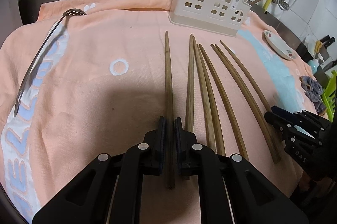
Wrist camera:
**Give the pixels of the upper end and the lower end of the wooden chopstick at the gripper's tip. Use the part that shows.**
(167, 31) and (170, 189)

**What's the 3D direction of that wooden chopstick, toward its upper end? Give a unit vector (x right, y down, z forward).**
x=-0.02, y=-0.90, z=0.43

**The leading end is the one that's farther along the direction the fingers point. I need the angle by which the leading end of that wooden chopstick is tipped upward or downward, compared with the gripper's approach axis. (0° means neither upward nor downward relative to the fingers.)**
39° up

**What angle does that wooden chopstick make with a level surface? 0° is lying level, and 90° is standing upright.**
1°

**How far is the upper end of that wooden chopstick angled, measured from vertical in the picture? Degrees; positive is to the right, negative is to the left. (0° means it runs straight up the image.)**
-1

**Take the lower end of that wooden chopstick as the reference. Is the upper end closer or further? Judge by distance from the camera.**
further

